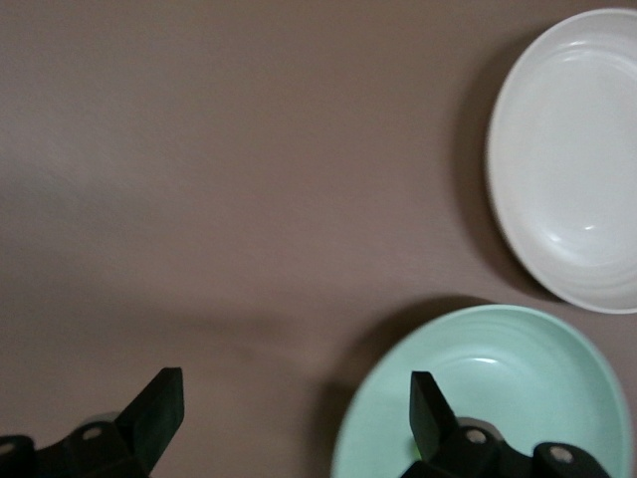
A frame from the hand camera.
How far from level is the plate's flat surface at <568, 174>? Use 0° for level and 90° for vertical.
0 deg
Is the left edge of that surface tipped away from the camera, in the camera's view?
no
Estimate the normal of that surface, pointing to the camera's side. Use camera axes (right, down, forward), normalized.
[0.21, -0.01, -0.98]
